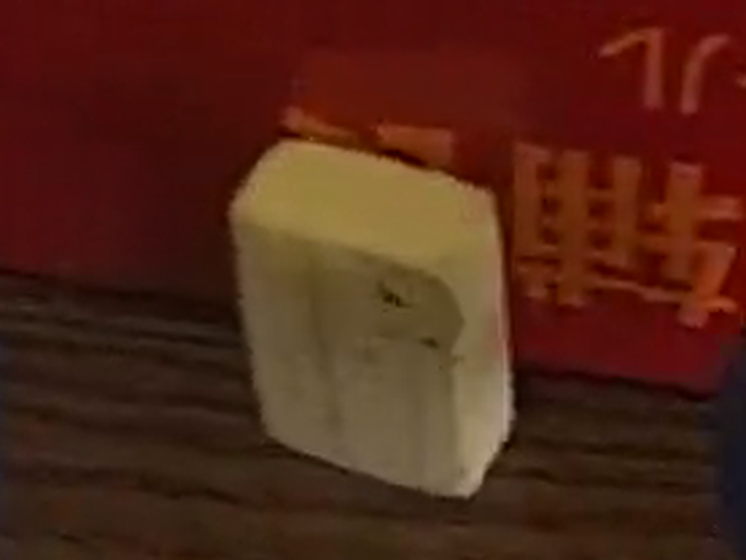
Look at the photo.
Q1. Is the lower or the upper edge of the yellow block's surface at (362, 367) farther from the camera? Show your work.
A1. Normal (right, down, forward): (-0.30, 0.70, -0.65)
Result: Lower.

